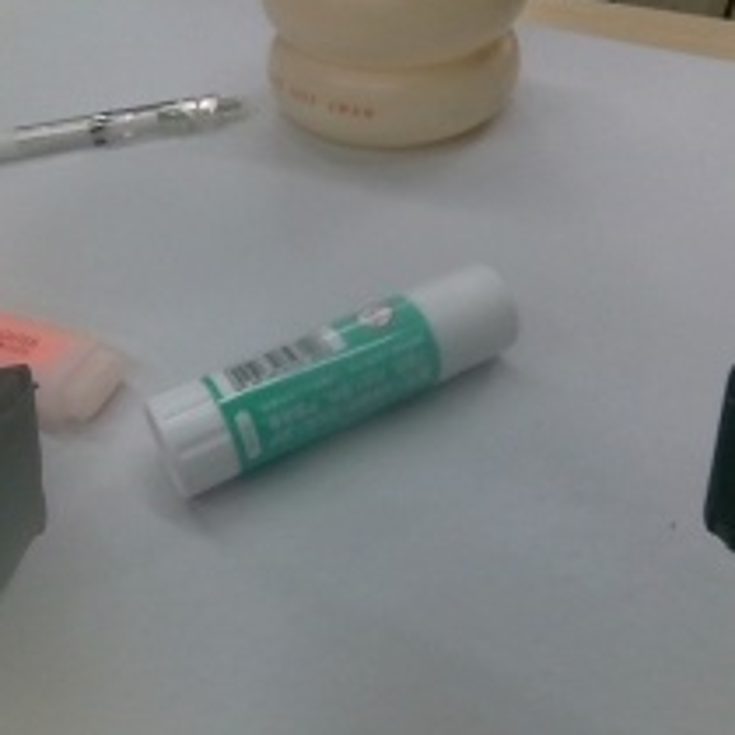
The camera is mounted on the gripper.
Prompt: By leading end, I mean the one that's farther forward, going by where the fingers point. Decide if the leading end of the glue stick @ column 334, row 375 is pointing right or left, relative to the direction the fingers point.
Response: Right.

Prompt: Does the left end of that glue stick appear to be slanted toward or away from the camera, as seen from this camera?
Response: Toward.

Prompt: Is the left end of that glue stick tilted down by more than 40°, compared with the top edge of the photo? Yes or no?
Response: No.

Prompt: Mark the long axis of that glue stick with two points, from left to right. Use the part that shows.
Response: column 160, row 452 and column 509, row 297

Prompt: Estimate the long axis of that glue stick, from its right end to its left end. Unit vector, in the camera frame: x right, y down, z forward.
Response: x=-0.85, y=0.38, z=-0.35

